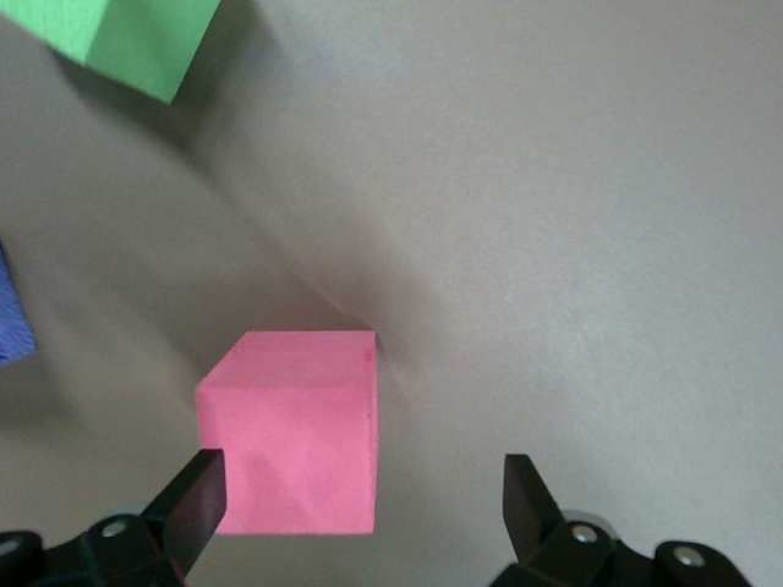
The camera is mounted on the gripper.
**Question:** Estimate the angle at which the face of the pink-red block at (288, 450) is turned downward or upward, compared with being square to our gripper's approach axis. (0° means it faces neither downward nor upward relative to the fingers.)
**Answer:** 7° downward

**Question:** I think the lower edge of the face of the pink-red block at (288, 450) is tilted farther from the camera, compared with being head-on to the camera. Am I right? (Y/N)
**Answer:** Y

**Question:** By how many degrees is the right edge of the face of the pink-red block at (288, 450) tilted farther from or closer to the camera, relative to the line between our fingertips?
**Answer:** 0°

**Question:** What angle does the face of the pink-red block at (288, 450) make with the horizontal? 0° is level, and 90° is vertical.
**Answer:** 2°

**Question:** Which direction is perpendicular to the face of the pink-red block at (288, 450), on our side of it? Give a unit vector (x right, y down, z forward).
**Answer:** x=-0.01, y=0.20, z=-0.98

